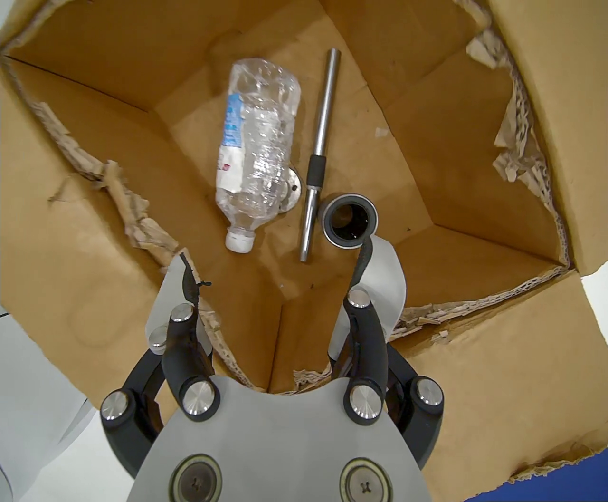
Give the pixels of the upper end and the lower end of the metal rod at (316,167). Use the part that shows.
(333,48) and (302,261)
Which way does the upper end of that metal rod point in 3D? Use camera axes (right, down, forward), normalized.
x=0.15, y=-0.94, z=-0.29
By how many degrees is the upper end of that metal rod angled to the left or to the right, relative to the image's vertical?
8° right
